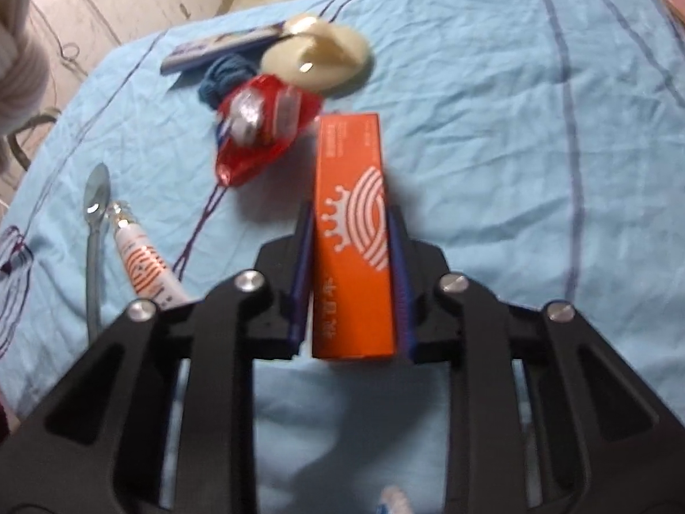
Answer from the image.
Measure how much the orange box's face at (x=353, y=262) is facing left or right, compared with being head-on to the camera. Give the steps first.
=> Normal (right, down, forward): (-0.07, -0.22, -0.97)
Result: Left by 2 degrees
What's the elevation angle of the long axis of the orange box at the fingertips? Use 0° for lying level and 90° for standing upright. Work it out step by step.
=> Ends: upper (x=348, y=114); lower (x=354, y=358)
Axis, lower to upper (right, down, forward): (-0.01, -0.97, 0.23)
Up: (-0.28, -0.34, -0.90)
Result: 8 degrees
